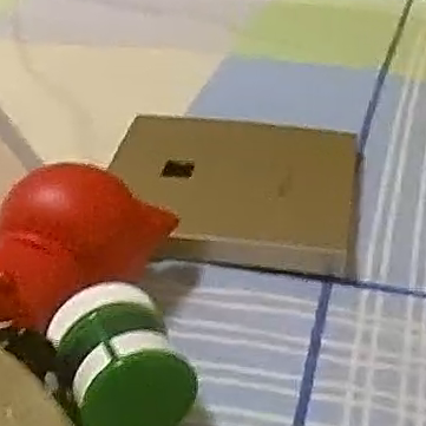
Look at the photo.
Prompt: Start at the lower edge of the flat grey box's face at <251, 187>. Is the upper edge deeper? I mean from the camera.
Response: yes

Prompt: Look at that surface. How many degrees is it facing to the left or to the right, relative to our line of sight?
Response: 4° to the right

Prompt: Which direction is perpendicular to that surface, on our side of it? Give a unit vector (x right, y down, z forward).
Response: [0.01, -0.83, -0.55]

